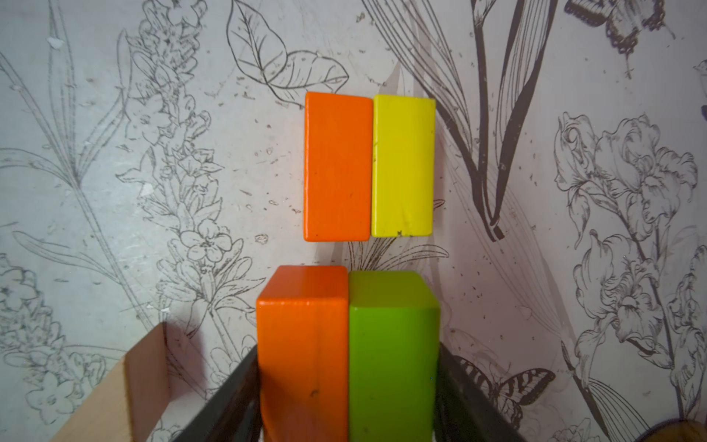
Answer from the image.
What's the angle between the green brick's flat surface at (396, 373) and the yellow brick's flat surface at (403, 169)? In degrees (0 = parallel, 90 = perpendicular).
11°

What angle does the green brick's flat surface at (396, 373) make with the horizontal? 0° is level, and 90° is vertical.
12°

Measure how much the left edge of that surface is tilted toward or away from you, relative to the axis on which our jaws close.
0°

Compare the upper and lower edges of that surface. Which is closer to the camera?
upper

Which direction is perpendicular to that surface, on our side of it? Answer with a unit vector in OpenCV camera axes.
[0.01, 0.16, -0.99]

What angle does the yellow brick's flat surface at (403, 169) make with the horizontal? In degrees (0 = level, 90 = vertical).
1°

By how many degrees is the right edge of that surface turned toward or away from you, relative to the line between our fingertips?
10° away

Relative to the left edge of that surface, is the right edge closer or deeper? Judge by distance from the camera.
deeper

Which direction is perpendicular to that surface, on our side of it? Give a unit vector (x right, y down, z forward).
[0.18, 0.07, -0.98]

